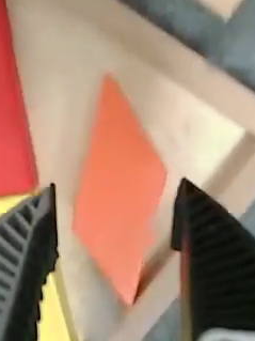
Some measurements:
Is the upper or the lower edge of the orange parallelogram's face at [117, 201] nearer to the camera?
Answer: upper
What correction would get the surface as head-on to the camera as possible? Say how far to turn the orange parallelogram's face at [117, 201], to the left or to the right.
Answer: turn it 5° right
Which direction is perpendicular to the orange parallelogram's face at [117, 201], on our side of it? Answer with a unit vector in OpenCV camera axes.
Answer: (-0.05, 0.33, -0.94)
